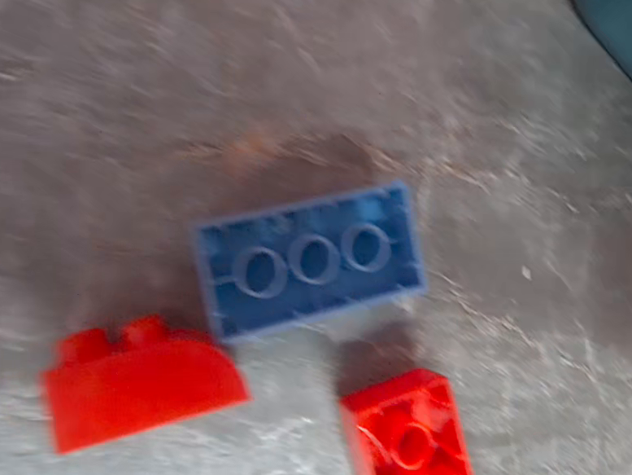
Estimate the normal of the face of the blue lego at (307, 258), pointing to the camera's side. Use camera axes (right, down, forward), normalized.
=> (0.24, -0.01, -0.97)
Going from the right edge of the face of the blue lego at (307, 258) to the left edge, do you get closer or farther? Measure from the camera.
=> Closer.
